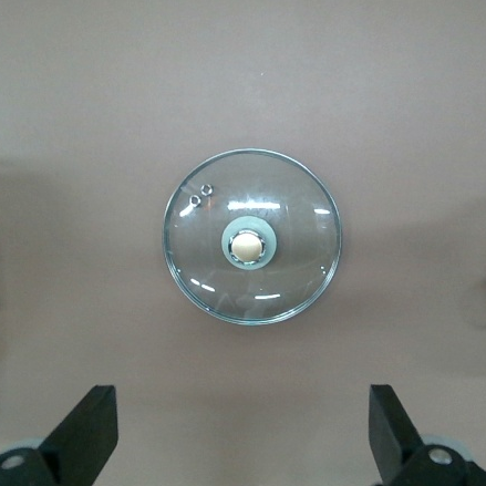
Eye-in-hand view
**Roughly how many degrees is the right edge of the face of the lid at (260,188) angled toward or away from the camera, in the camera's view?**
toward by 3°

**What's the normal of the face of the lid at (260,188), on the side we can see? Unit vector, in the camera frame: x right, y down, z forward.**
x=-0.09, y=0.19, z=-0.98

